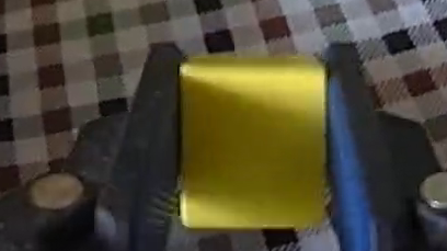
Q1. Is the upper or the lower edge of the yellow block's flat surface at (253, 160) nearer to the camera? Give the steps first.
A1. Normal (right, down, forward): [-0.05, 0.38, -0.92]
Result: Upper.

